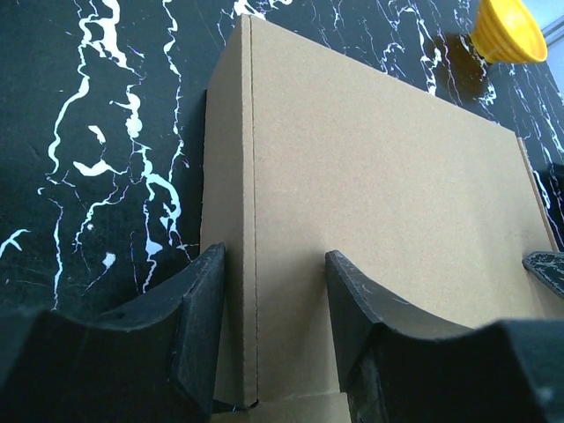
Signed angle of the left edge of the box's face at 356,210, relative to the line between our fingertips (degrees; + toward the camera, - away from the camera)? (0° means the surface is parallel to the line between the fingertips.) 29
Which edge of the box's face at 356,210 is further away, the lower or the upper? the upper edge
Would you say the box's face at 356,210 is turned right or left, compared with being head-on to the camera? right
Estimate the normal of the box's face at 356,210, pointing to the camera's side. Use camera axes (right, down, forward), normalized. (0.49, -0.32, -0.81)
